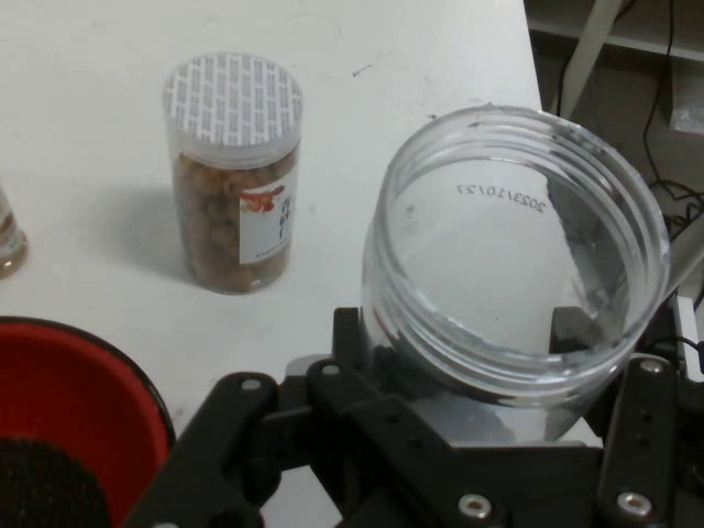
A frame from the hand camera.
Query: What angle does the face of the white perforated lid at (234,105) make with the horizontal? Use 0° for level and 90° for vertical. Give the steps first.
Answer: Normal (right, down, forward): [0.13, -0.56, -0.82]
Up: [0.12, -0.59, -0.80]
Result: 2°
